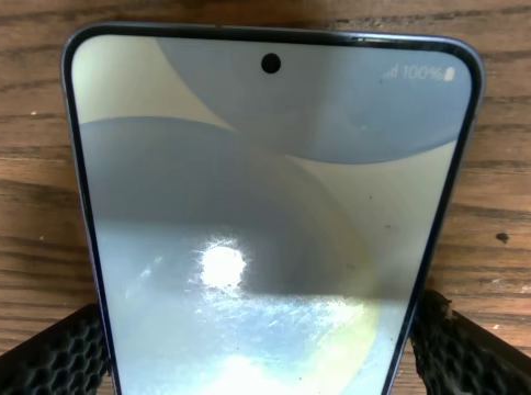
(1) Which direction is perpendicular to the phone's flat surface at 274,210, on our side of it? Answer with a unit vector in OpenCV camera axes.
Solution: x=0.01, y=0.41, z=-0.91
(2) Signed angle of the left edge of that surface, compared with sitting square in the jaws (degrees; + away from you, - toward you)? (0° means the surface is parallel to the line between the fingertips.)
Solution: 1
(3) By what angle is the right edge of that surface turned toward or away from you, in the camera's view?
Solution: Away from me by 2 deg
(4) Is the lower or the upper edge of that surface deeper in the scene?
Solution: The lower edge
